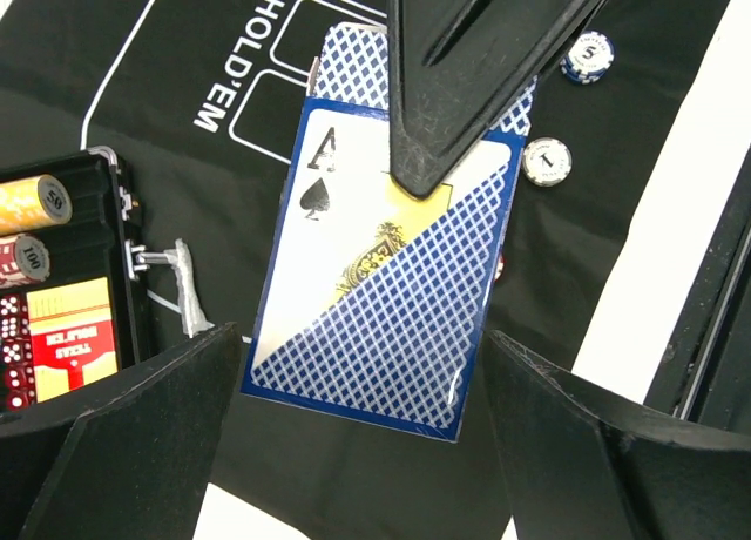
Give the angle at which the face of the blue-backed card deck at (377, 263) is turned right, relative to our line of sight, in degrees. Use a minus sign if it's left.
-4
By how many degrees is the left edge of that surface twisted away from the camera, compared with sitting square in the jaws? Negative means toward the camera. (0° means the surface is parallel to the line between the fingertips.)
4
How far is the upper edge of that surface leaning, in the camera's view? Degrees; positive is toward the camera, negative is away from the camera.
-6
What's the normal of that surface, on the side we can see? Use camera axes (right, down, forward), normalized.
(-0.08, -0.10, -0.99)
